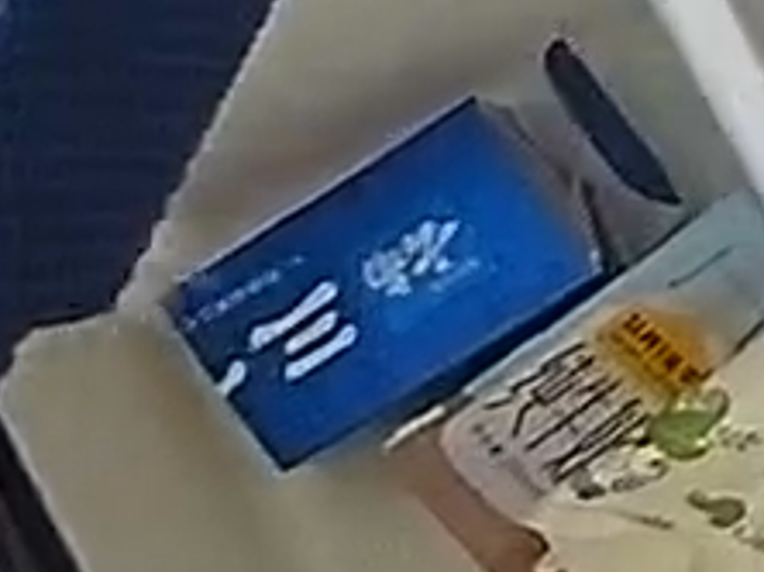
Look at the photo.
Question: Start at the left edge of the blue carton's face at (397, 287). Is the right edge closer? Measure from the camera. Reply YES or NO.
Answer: YES

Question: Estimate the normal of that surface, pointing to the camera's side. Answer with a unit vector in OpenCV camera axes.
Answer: [-0.35, -0.10, -0.93]

